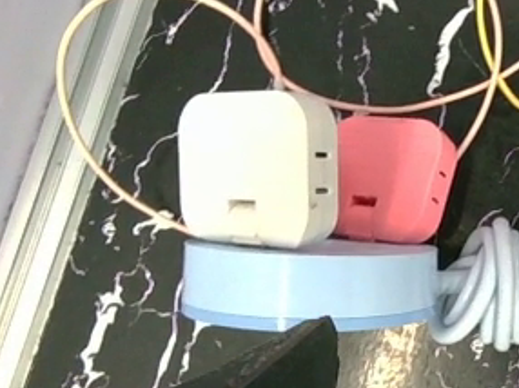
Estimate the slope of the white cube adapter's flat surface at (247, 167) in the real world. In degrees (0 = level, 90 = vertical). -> 25 degrees
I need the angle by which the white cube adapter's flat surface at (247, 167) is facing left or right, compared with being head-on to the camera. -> 43 degrees left
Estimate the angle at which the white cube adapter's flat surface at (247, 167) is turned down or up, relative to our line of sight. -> 4 degrees down
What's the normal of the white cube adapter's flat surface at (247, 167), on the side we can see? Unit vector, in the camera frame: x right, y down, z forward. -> [-0.68, 0.08, -0.73]
